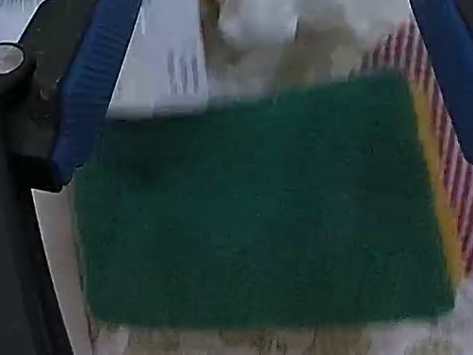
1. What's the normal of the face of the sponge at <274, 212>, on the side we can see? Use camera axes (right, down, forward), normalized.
[-0.37, 0.06, -0.93]
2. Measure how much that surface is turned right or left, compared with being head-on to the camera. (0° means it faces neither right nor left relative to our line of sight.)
Left by 18 deg.
